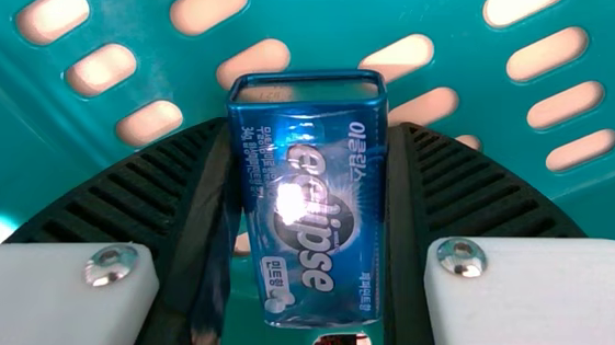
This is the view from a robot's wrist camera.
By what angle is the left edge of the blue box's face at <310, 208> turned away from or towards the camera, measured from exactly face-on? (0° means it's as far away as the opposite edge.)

6° away

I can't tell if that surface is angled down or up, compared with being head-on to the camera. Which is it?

down

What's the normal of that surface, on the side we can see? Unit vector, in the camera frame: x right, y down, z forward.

(-0.10, 0.51, -0.85)

